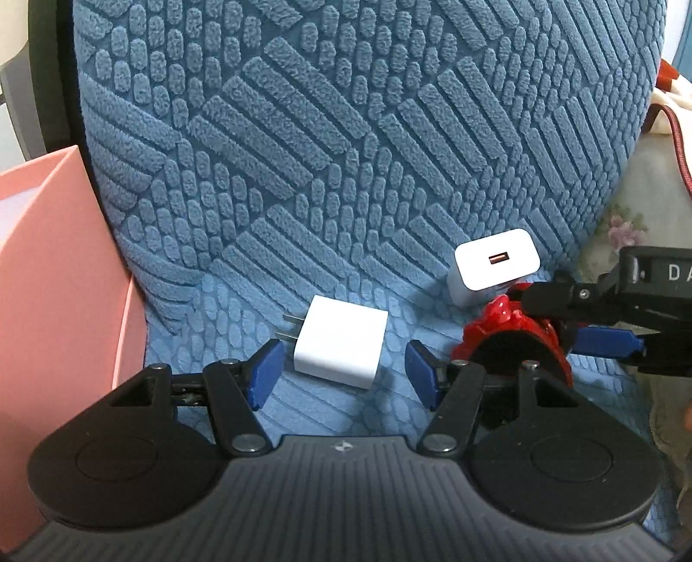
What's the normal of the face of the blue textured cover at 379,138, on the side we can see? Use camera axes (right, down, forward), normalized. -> [0.19, 0.67, -0.71]
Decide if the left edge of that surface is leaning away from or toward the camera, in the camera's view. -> toward the camera
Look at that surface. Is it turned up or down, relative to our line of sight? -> down
